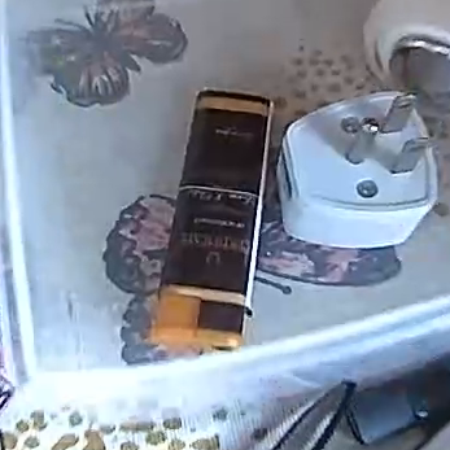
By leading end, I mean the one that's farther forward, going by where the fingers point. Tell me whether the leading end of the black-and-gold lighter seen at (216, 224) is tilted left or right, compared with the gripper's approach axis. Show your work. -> Ends: upper (236, 93); lower (194, 353)
Axis, lower to upper (right, down, forward): [0.13, -0.91, 0.38]
Fingers: [-0.02, -0.71, 0.71]
Result: Right
